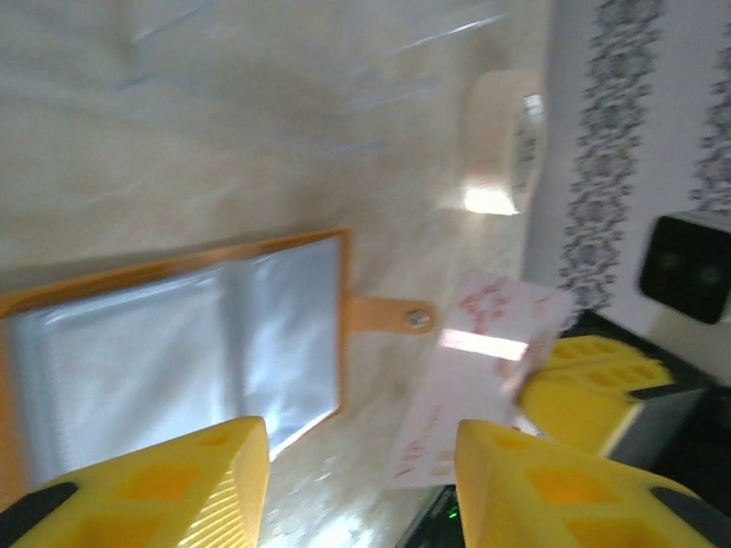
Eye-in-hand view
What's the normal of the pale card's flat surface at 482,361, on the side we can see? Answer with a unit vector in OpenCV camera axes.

(0.31, 0.35, -0.88)

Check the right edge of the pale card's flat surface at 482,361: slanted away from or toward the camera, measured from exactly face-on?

Away from the camera.

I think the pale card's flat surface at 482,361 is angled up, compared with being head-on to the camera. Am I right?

No.

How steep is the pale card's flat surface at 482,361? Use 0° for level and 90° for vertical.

39 degrees.

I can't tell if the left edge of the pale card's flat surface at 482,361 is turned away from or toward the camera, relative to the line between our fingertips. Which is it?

Toward the camera.

